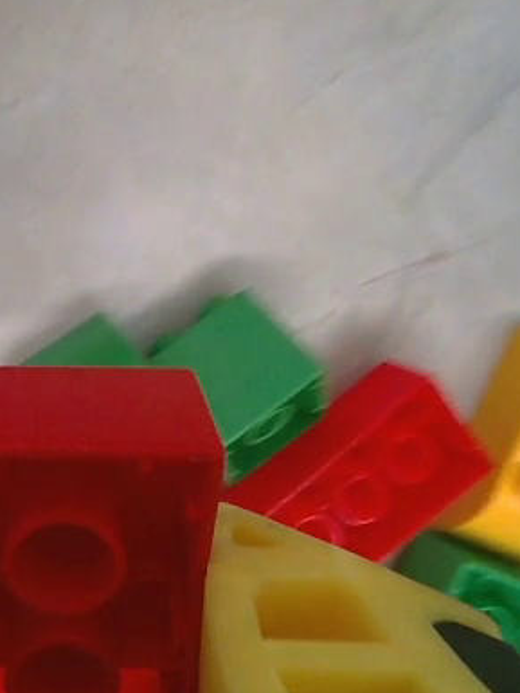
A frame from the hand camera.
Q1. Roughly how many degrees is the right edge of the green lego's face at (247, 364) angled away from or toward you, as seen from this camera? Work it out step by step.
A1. Normal (right, down, forward): x=-0.09, y=-0.44, z=-0.90
Result: 6 deg toward.

